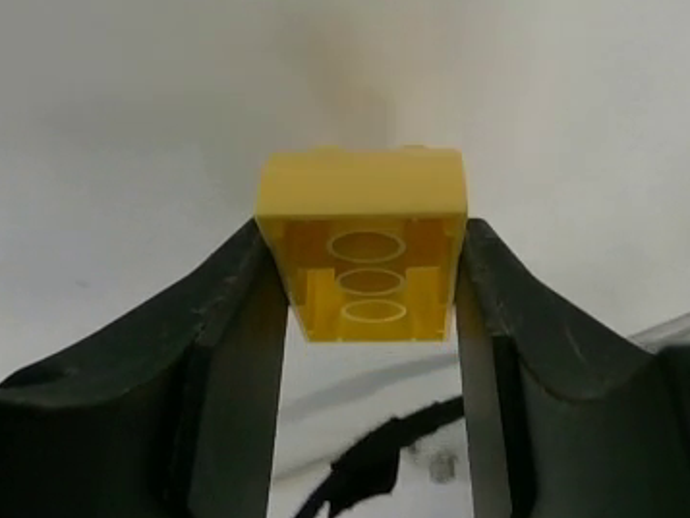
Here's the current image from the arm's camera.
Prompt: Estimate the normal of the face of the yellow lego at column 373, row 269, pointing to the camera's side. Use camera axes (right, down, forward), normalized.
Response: [-0.03, 0.91, -0.40]

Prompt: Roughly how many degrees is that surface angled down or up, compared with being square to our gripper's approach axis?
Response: down by 7 degrees

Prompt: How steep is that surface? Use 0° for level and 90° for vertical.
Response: 10 degrees

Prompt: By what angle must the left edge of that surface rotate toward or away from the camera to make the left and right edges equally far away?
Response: turn it toward the camera by 1 degree

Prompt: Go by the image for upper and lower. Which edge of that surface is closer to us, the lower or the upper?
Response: upper

